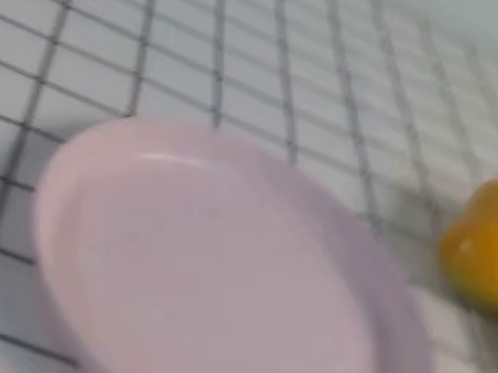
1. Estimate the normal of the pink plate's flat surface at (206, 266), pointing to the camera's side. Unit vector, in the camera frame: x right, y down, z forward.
[0.49, -0.67, -0.56]
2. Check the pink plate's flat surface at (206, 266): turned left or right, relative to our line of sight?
Right
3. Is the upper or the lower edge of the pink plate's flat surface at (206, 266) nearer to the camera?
The lower edge
